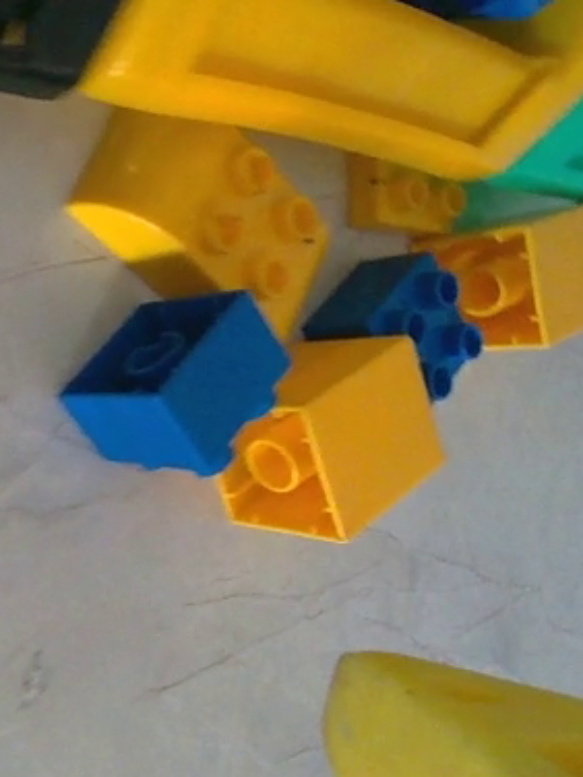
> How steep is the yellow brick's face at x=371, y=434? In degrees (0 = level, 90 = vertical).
0°
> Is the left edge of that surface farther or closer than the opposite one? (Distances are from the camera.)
Closer
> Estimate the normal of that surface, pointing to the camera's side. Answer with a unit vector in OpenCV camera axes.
(0.76, -0.01, -0.65)
